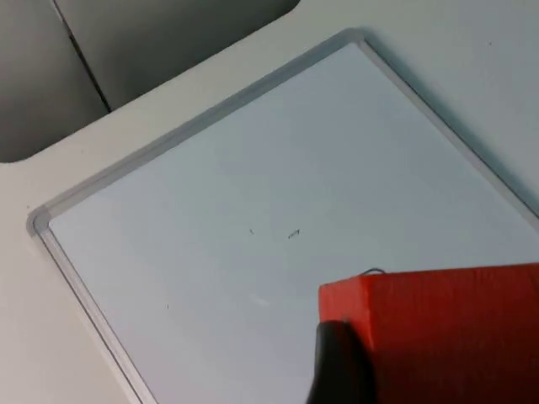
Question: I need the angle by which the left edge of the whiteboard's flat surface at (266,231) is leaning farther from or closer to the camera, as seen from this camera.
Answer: 0 degrees.

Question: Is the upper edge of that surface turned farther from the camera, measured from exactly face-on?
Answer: Yes.

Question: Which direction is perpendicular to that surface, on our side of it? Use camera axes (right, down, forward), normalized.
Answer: x=0.00, y=-0.40, z=-0.92

